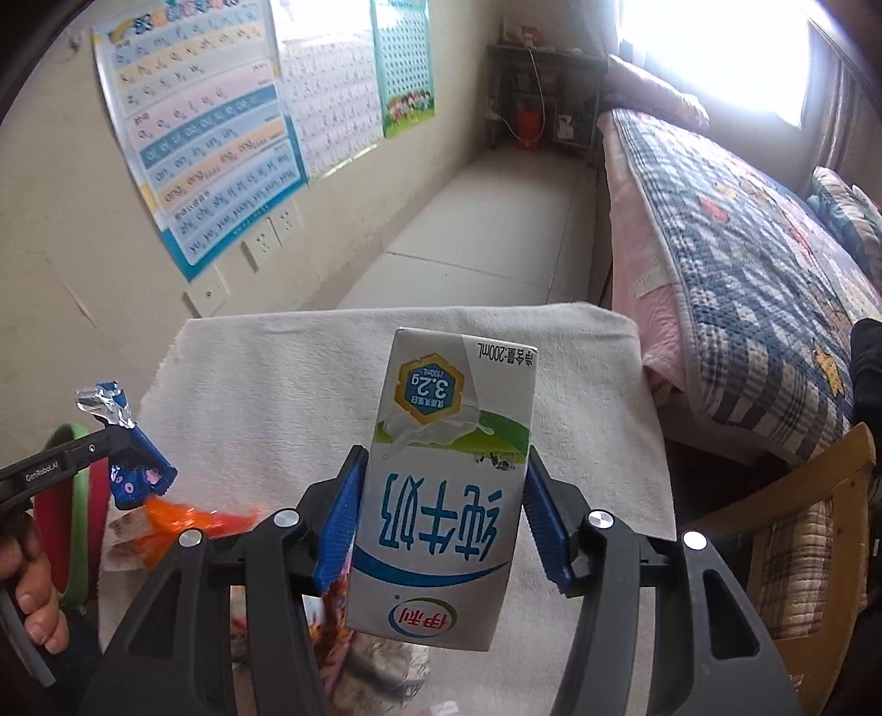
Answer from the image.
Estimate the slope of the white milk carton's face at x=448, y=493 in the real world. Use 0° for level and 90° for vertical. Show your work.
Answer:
Normal (right, down, forward): (-0.01, -0.34, -0.94)
Up: (-0.05, -0.60, -0.80)
Result: 17 degrees
